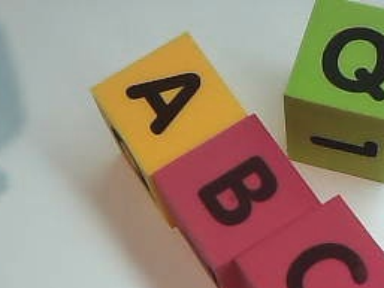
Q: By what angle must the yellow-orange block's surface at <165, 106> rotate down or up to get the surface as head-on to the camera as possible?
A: turn it down by 34 degrees
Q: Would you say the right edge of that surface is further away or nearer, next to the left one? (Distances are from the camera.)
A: nearer
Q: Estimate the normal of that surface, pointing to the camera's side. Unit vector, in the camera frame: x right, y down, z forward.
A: (-0.18, -0.51, -0.84)
